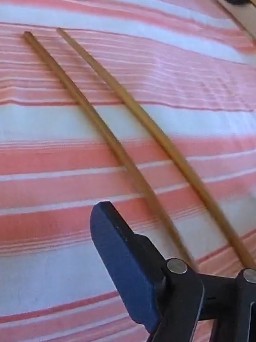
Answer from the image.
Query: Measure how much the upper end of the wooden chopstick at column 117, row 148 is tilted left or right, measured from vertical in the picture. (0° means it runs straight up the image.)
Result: left by 35°
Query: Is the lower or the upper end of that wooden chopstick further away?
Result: the upper end
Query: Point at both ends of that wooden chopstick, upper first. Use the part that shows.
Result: column 24, row 32 and column 195, row 272
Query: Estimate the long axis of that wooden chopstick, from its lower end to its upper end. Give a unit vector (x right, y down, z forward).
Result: x=-0.58, y=-0.81, z=0.11
